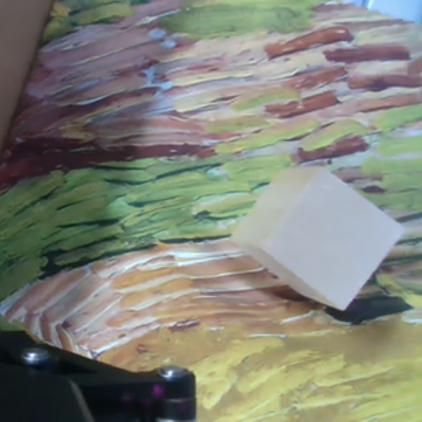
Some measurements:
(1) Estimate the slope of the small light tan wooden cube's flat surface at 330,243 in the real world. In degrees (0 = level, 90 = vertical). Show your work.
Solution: Normal (right, down, forward): x=0.28, y=0.06, z=-0.96
Up: x=0.28, y=0.03, z=-0.96
Result: 2°
